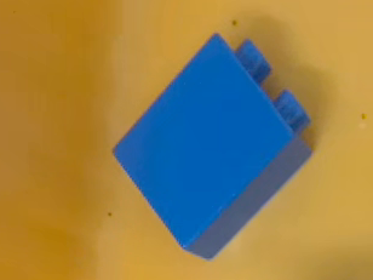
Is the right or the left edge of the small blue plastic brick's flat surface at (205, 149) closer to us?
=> right
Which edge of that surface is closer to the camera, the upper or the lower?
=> lower
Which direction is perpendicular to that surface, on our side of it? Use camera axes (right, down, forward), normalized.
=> (-0.41, -0.25, -0.88)
